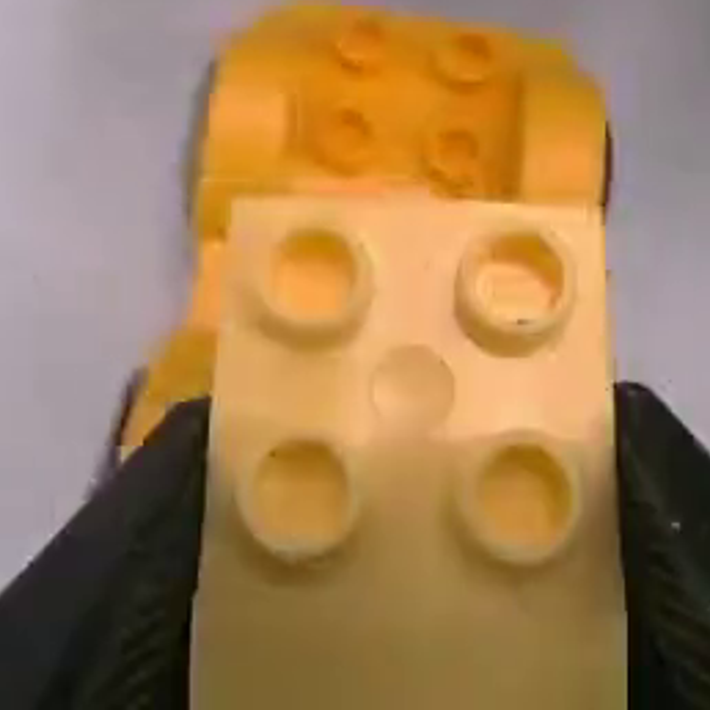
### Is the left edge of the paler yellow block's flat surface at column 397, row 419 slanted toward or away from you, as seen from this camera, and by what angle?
1° away from me.

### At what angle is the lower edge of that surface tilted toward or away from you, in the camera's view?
10° toward me.

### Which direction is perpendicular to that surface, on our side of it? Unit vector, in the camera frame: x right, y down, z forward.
(-0.05, -0.22, -0.97)

